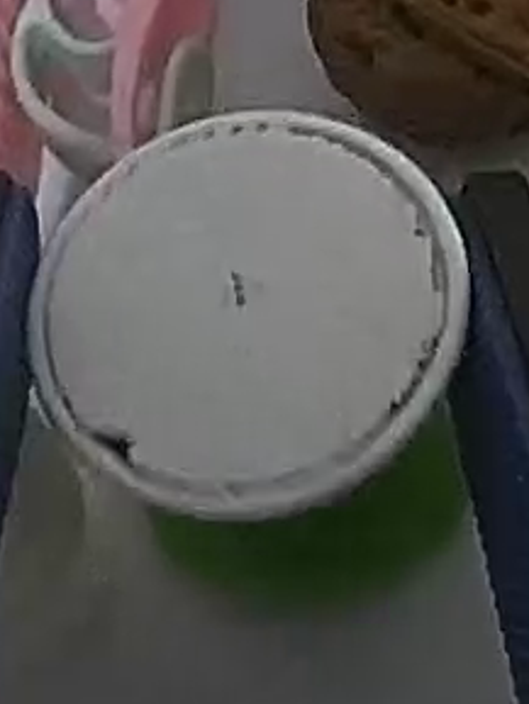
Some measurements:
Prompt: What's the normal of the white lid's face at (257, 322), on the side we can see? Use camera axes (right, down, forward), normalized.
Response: (-0.13, -0.34, -0.93)

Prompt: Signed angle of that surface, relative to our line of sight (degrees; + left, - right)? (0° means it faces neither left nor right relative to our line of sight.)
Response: 8

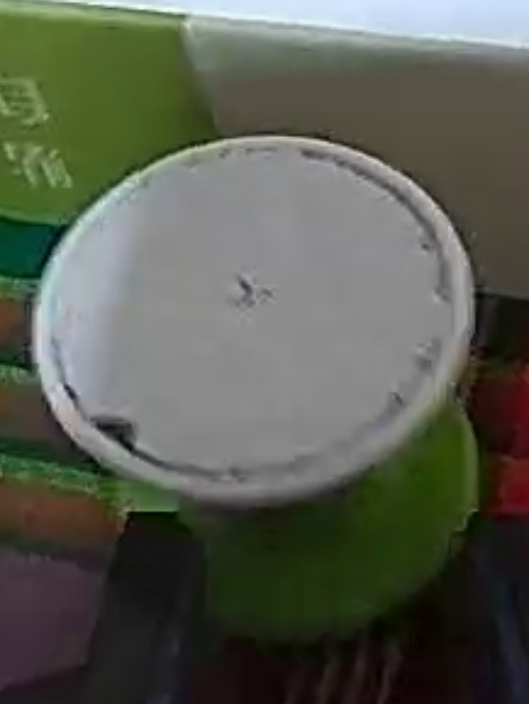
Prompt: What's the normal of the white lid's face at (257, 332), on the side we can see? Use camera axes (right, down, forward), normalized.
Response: (-0.15, -0.44, -0.89)

